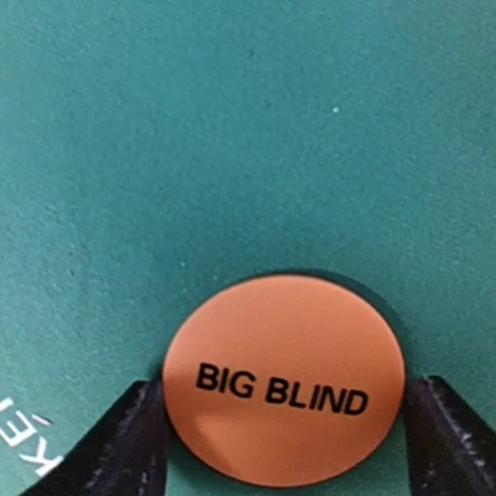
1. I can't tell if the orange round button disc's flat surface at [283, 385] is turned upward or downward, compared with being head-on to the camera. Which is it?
Downward
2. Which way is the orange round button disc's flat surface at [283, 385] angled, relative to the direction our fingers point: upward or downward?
Upward
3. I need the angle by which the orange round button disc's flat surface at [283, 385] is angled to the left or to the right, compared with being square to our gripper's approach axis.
2° to the right
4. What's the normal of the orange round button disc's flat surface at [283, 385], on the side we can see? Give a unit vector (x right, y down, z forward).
[-0.04, 0.16, -0.99]
